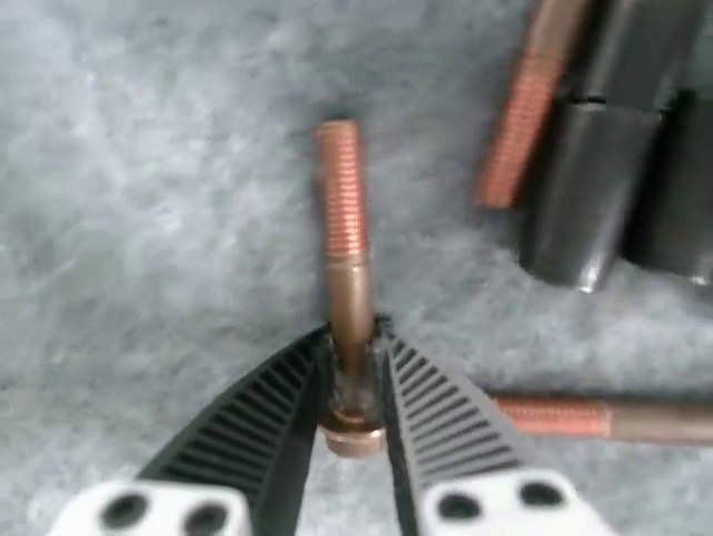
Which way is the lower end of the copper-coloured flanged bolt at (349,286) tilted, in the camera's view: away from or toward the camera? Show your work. Ends: lower (357,457); upper (341,120)
Axis, upper to lower (right, down, forward): [0.05, 0.98, 0.17]
Result: Away.
